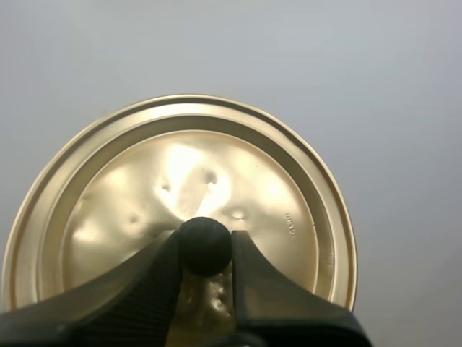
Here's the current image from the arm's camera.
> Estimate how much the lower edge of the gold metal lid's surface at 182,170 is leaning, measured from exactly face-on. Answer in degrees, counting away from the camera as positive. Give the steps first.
Normal (right, down, forward): x=0.14, y=-0.17, z=-0.98
Result: -11
